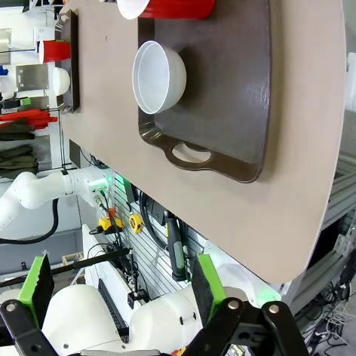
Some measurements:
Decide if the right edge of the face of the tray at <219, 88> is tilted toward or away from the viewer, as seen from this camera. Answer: toward
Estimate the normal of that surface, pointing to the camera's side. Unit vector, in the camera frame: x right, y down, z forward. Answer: x=-0.81, y=0.15, z=-0.57
